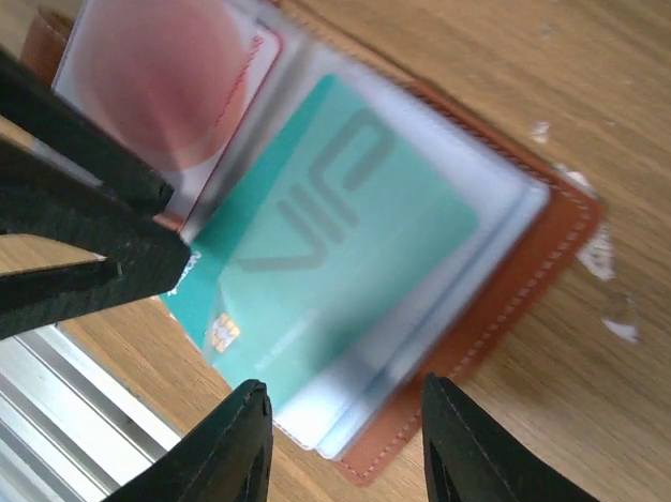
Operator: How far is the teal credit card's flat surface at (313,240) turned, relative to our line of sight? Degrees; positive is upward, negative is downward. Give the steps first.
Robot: Normal (right, down, forward): [-0.31, 0.13, -0.94]
Result: -6
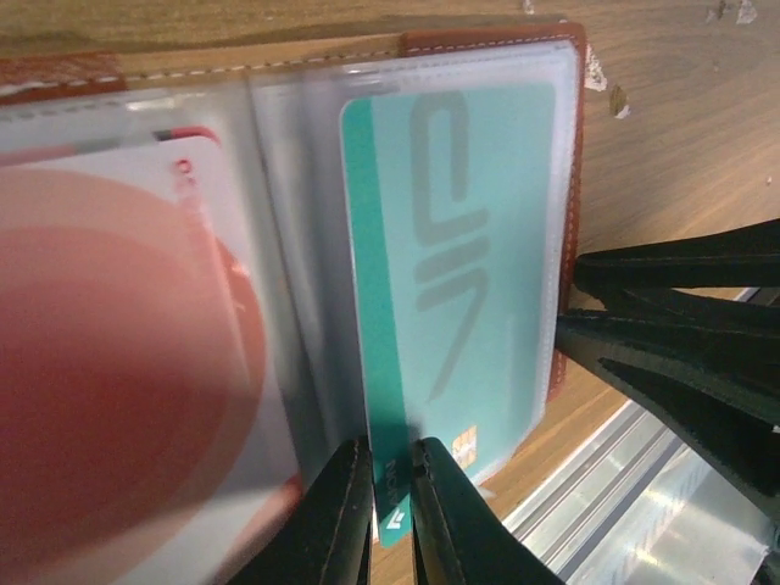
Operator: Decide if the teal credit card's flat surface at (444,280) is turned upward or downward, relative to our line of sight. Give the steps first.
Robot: Normal (right, down, forward): [0.67, 0.22, -0.71]
Result: downward
